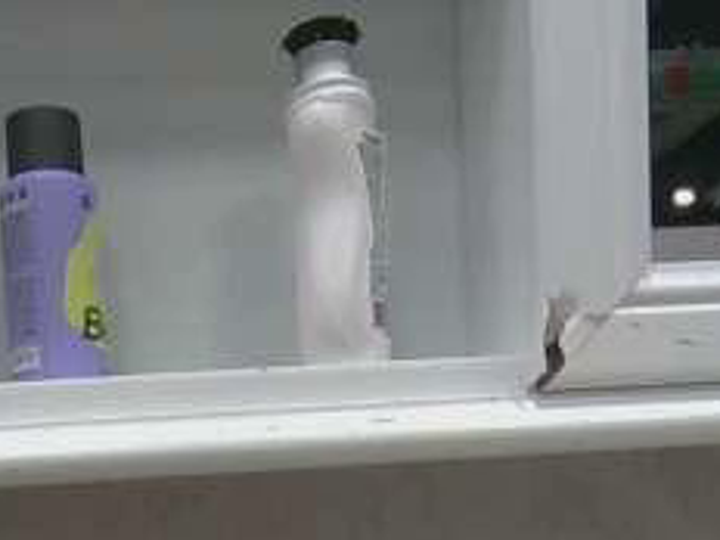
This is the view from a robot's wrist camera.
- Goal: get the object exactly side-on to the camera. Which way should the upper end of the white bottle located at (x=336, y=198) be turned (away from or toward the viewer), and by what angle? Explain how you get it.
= Ends: upper (x=321, y=16); lower (x=350, y=363)
Axis, lower to upper (right, down, forward): [-0.11, -0.95, 0.28]
Result: Turn it 20° toward the viewer
